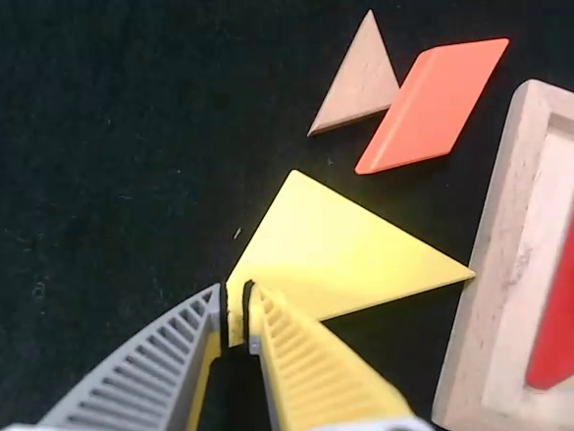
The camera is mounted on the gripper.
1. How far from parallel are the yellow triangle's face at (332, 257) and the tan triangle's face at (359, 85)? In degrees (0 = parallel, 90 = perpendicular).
3 degrees
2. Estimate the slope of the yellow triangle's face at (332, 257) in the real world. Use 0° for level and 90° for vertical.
5 degrees
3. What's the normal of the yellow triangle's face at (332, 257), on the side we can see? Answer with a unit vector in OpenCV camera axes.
(0.05, -0.18, -0.98)
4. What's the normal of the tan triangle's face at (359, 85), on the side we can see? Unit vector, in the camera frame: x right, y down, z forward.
(0.10, -0.16, -0.98)
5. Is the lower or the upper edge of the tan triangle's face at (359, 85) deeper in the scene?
upper
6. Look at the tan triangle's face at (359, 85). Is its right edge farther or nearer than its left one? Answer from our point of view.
farther
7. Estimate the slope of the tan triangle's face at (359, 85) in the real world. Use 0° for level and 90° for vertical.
2 degrees
